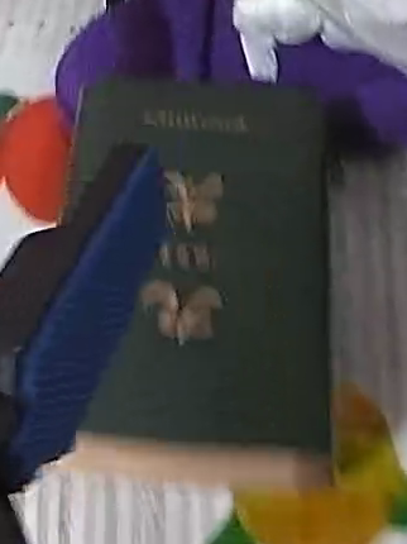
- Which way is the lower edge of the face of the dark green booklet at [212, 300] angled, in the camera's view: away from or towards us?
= Towards.
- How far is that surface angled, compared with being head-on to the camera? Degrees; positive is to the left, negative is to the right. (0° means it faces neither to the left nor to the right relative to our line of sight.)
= 5
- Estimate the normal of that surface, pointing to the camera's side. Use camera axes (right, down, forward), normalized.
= (-0.10, -0.27, -0.96)
